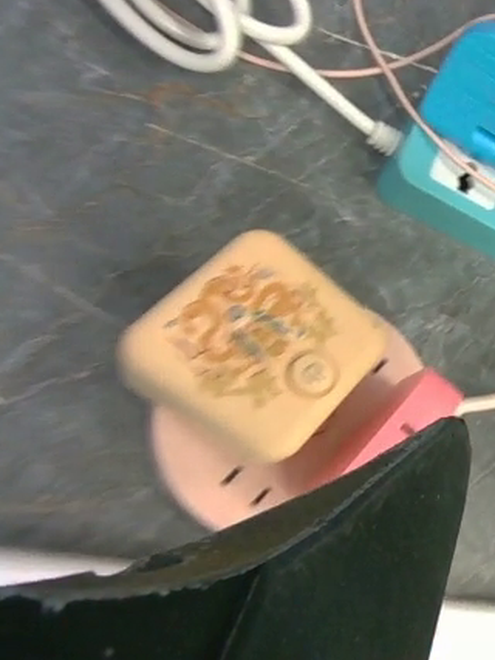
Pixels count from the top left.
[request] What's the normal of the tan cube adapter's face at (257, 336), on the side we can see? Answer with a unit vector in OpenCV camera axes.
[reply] [0.10, -0.16, -0.98]
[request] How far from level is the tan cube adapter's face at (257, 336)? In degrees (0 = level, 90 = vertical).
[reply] 2 degrees
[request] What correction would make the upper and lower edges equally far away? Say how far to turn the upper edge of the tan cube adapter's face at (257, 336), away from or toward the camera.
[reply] Turn it toward the camera by 9 degrees
